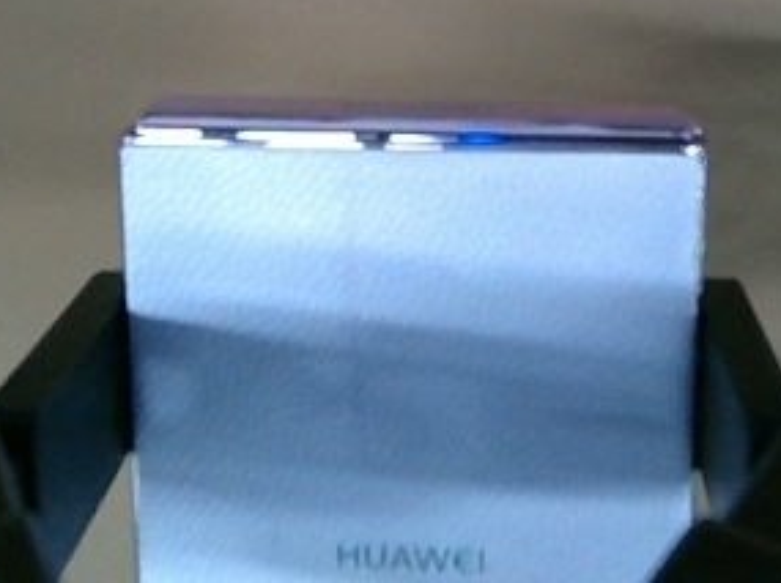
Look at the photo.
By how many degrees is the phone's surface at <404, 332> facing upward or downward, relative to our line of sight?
downward by 27 degrees
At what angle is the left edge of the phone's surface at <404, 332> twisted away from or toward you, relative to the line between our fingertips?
away from me by 2 degrees
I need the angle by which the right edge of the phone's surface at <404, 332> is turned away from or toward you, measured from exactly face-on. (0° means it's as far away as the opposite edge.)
toward me by 7 degrees
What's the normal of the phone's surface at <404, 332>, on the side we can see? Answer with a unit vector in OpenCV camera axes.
x=-0.11, y=0.42, z=-0.90
